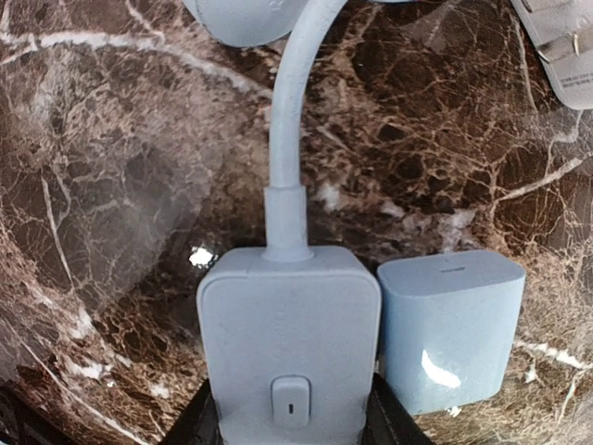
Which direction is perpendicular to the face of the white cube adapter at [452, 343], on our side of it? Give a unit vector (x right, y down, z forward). x=-0.02, y=0.17, z=-0.99
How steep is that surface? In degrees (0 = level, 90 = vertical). 2 deg
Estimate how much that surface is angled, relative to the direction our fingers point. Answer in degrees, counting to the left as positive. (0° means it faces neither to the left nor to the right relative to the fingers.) 2
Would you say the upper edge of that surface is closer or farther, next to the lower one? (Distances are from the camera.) Closer
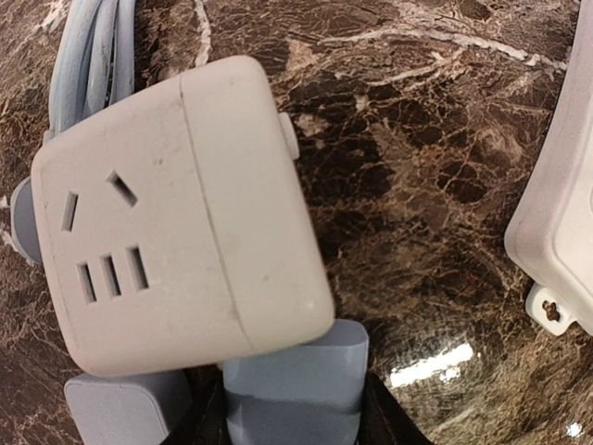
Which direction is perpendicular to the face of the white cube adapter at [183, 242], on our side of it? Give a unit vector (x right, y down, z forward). x=-0.04, y=-0.02, z=-1.00
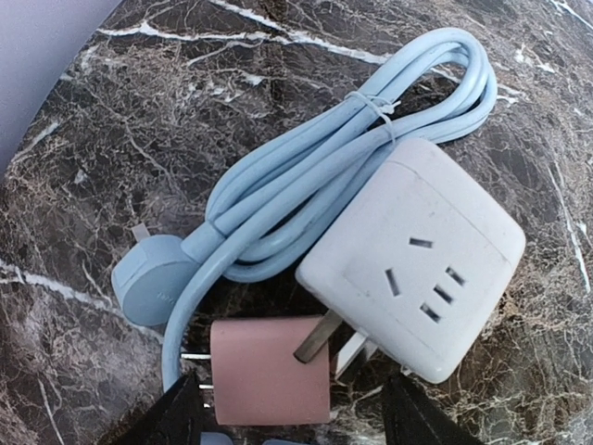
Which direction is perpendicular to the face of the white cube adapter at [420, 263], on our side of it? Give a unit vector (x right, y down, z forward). x=0.02, y=-0.18, z=-0.98
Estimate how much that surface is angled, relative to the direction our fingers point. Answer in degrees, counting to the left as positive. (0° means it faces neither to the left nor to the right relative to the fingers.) -1
